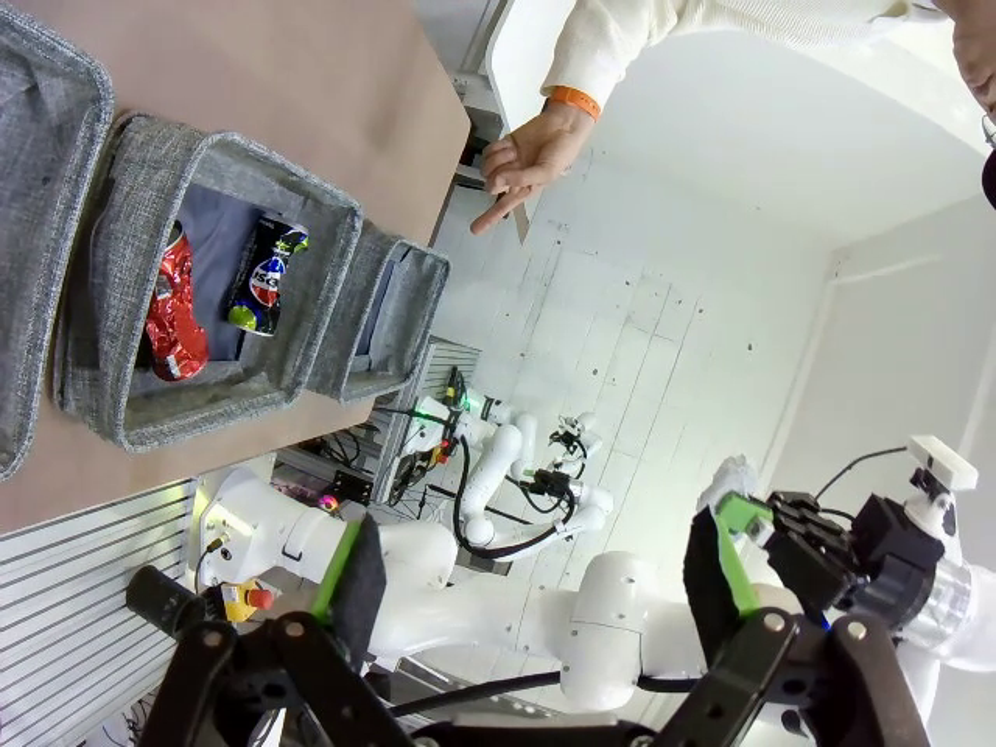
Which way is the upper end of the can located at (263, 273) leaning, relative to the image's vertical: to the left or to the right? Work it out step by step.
Ends: upper (283, 217); lower (244, 330)
Result: Right.
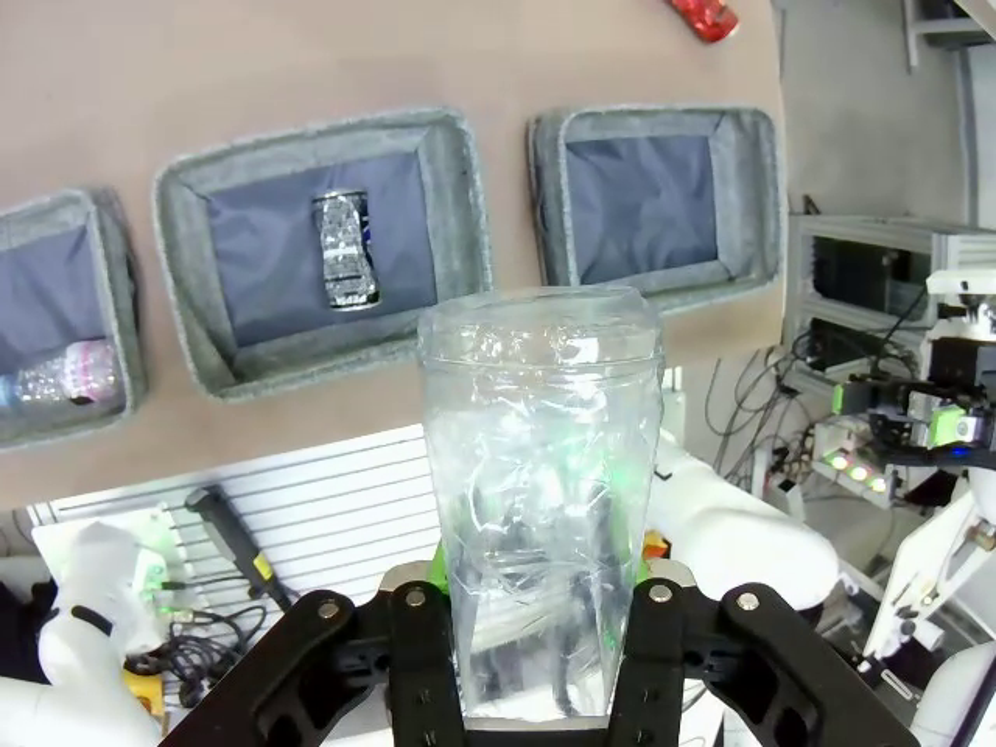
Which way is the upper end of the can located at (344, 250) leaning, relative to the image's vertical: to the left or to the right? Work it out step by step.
Ends: upper (336, 189); lower (354, 309)
Result: Left.
